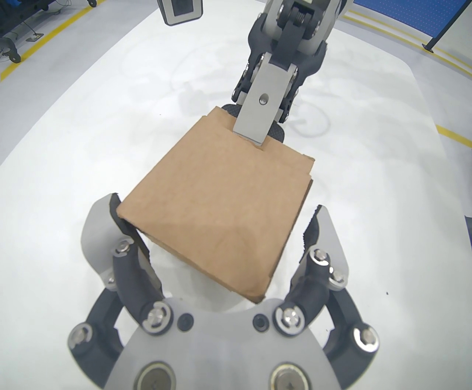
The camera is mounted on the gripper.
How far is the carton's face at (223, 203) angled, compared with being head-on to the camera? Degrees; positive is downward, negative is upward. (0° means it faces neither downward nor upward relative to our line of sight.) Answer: -20
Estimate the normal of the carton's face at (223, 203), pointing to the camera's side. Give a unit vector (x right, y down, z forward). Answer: x=0.17, y=-0.39, z=-0.91
